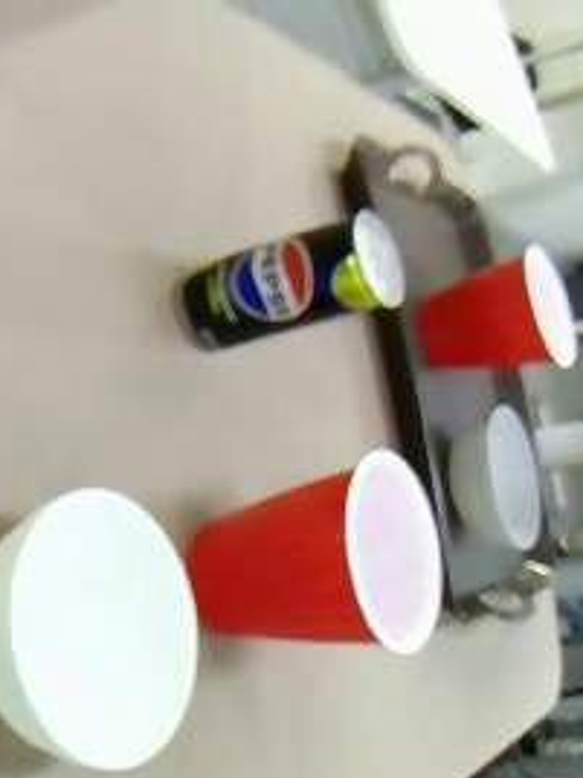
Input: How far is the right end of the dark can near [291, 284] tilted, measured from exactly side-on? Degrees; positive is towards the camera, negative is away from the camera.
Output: 25
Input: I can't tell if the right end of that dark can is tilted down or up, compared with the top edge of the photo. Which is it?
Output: Up.
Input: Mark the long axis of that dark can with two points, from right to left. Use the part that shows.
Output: [400, 256] and [182, 314]
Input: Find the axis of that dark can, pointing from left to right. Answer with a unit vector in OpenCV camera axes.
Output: [0.87, -0.20, -0.44]
